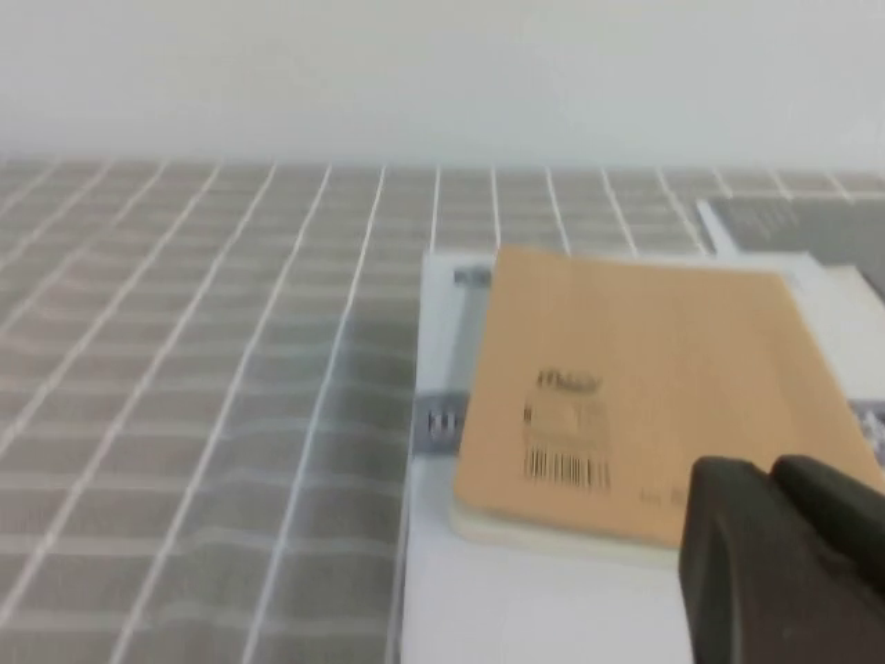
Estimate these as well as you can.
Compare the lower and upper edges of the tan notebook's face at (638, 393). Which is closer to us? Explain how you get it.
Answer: Normal (right, down, forward): (0.06, -0.87, -0.49)
Result: The lower edge
